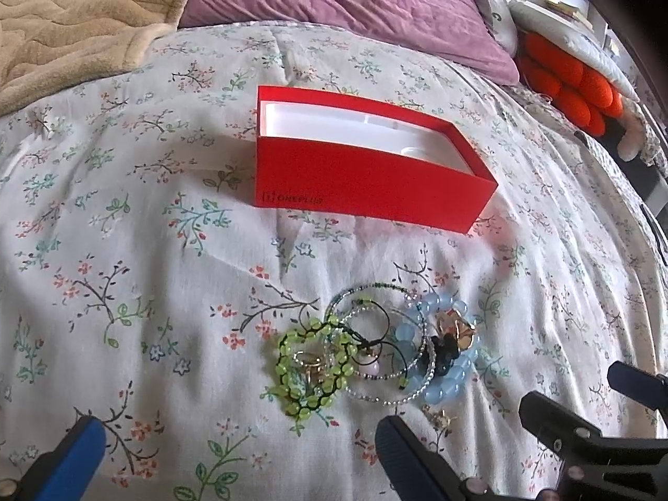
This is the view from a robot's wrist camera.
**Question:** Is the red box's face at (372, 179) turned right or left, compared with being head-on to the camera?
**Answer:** right

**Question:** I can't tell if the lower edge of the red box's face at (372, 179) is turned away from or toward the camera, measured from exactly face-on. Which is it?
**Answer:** away

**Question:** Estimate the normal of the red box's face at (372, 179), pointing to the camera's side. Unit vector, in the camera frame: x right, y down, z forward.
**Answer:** [0.11, 0.76, -0.64]

